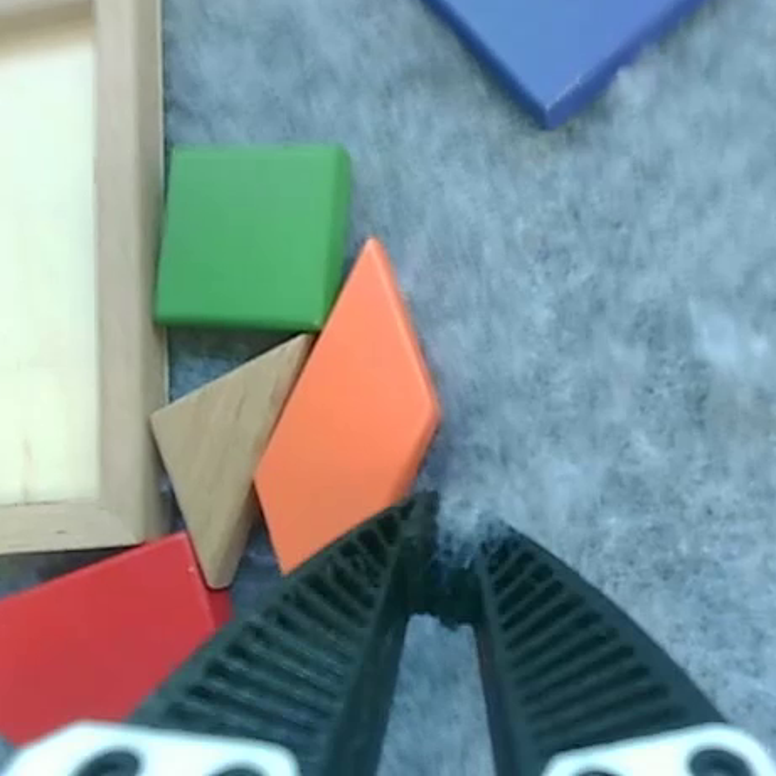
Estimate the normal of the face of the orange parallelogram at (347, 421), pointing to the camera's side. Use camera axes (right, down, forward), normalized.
x=-0.33, y=-0.14, z=-0.93
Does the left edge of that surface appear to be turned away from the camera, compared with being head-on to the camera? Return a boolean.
true
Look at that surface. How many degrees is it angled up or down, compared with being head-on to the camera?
6 degrees up
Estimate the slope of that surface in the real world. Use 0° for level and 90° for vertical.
3 degrees
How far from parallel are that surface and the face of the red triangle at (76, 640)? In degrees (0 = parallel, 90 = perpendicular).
5 degrees
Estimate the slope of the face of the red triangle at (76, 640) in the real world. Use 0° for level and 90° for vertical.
4 degrees
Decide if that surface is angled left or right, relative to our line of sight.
left
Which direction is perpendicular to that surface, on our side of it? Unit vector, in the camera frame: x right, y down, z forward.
x=-0.30, y=-0.06, z=-0.95
